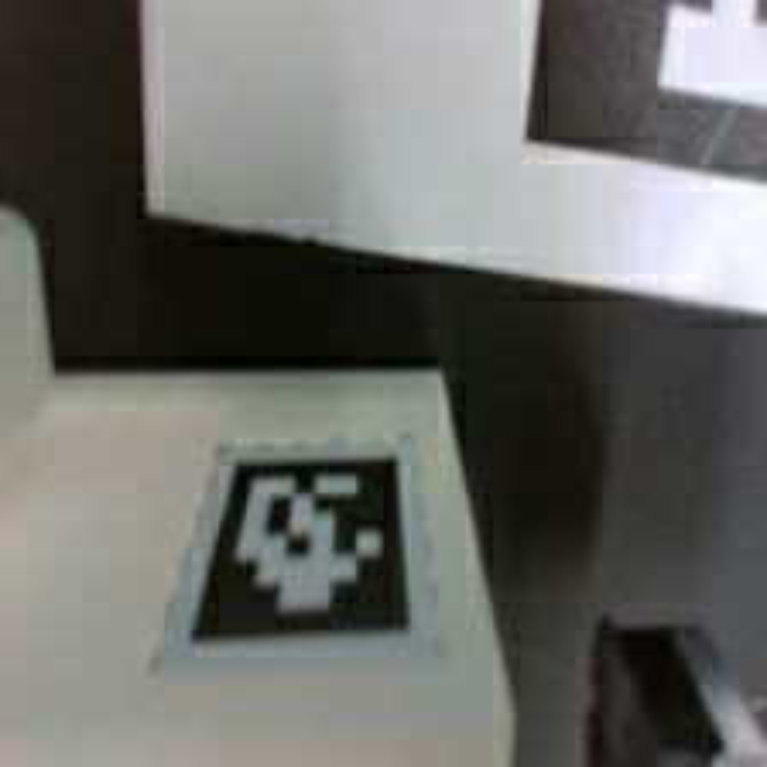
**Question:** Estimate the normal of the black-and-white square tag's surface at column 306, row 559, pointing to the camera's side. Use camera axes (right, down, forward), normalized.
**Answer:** x=0.01, y=-0.92, z=-0.39

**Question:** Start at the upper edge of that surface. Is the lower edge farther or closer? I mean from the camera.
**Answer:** Closer.

